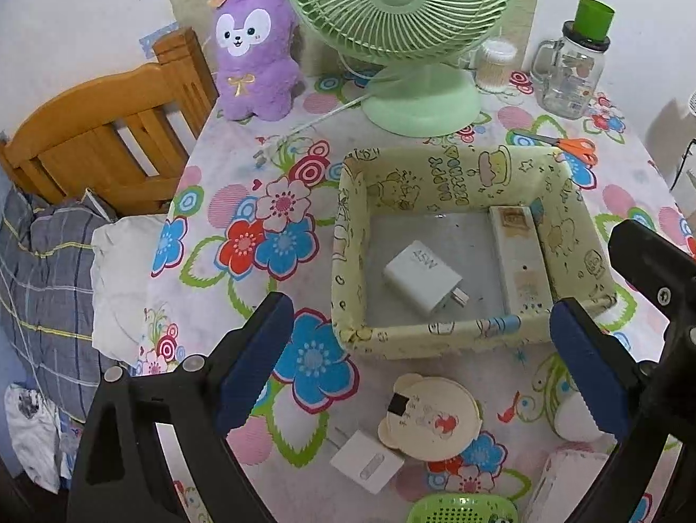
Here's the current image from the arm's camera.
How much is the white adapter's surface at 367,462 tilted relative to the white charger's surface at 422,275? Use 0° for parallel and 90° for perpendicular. 3°
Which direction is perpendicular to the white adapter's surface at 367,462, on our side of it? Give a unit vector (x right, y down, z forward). (-0.16, -0.45, -0.88)
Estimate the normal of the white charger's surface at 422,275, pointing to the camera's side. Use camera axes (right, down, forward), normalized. (-0.20, -0.41, -0.89)
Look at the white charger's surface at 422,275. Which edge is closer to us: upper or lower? lower
